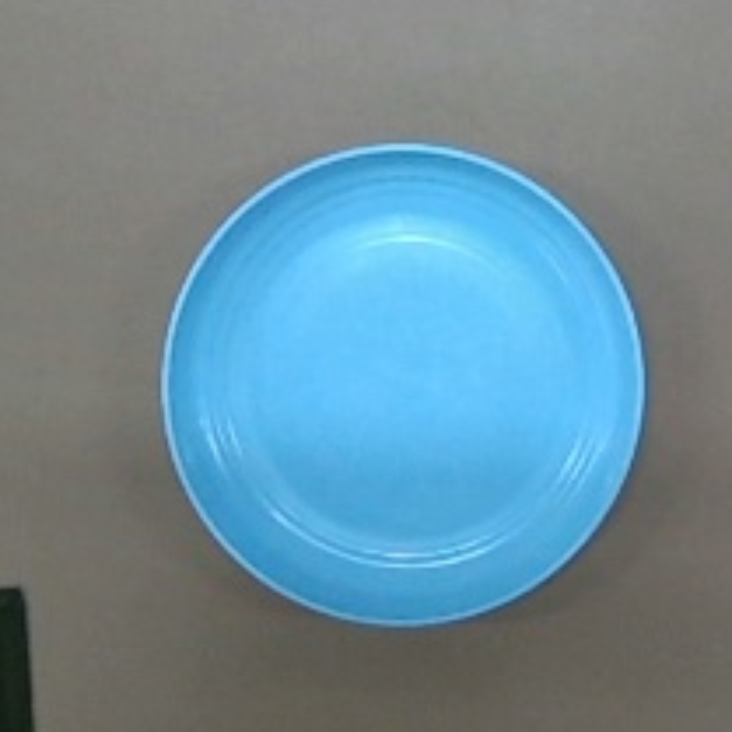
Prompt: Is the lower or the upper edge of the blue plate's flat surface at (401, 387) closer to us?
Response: upper

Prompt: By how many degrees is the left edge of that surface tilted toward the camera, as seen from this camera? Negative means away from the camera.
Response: -4

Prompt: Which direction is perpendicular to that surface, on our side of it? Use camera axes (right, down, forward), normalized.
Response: x=-0.09, y=0.15, z=-0.98

